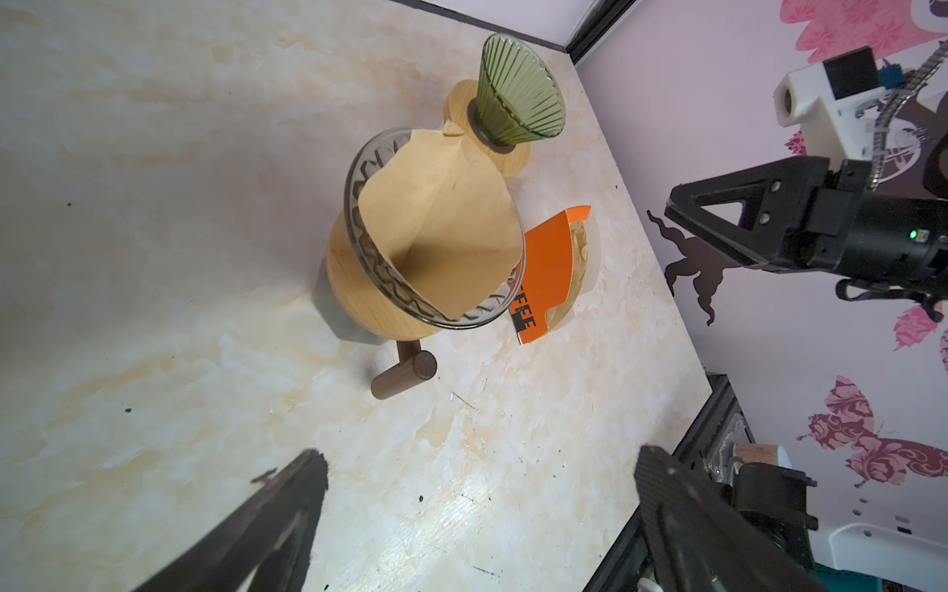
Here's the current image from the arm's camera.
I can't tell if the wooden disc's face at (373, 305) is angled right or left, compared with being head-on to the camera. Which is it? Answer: right
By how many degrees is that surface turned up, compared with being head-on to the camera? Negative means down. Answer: 11
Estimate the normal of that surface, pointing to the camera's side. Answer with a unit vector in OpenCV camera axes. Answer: (0.50, -0.21, -0.84)
